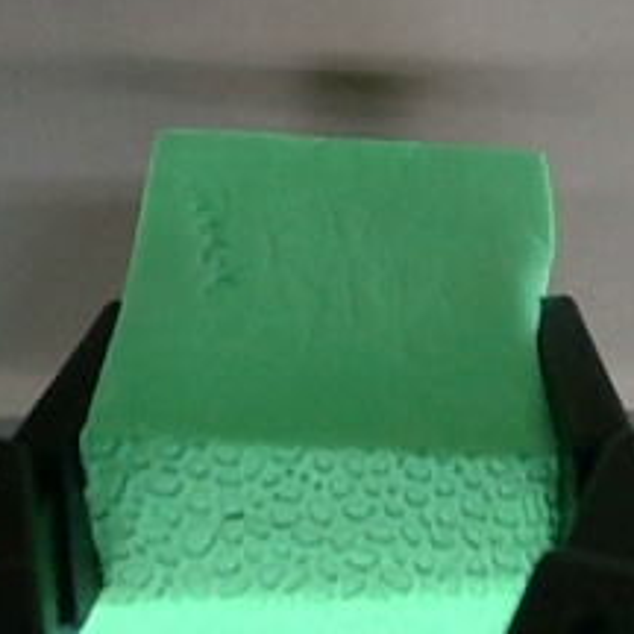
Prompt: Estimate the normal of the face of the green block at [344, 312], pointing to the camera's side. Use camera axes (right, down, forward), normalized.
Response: (0.01, -0.69, -0.73)

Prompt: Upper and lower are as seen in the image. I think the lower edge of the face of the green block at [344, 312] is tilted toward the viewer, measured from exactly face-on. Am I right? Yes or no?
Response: yes

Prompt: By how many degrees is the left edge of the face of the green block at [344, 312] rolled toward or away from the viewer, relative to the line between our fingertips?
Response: 4 deg toward the viewer

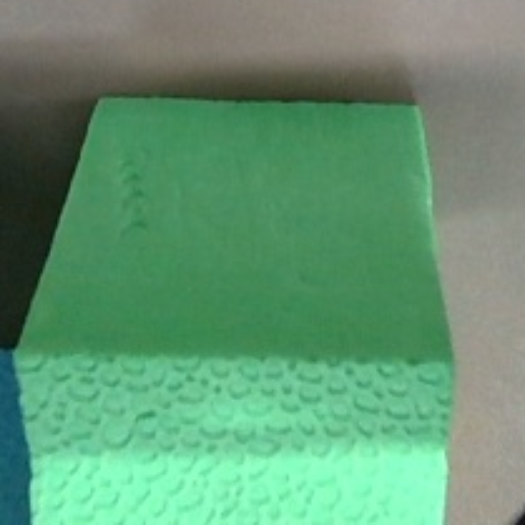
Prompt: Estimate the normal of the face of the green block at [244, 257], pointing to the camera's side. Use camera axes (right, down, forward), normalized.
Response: (0.00, -0.76, -0.65)

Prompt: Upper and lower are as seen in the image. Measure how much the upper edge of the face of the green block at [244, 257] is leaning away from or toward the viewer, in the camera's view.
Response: 50 deg away from the viewer

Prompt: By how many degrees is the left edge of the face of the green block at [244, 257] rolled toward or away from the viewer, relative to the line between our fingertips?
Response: 2 deg toward the viewer

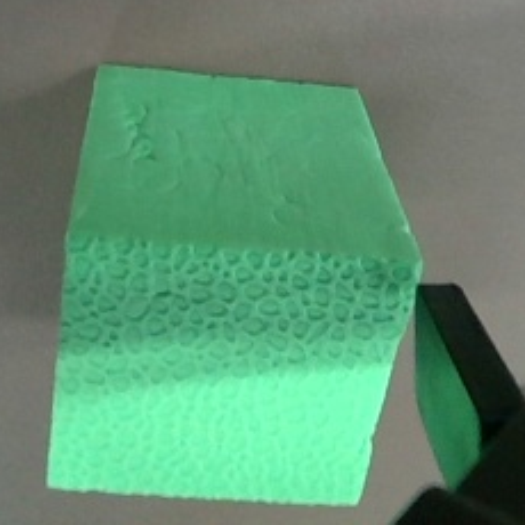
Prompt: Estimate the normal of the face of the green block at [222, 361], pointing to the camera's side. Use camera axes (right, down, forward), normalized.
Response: (0.07, 0.62, -0.78)

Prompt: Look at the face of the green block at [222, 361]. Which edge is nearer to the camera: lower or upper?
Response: the upper edge

